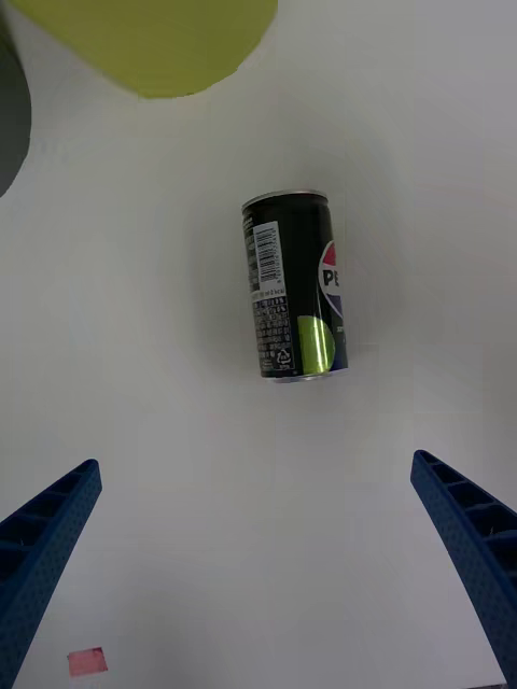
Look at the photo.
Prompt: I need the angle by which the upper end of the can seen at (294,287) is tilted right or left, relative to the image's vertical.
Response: 5° left

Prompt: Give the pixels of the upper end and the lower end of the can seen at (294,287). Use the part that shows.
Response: (285,190) and (303,380)

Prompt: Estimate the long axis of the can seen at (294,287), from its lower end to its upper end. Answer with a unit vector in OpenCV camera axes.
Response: x=-0.10, y=-1.00, z=-0.02

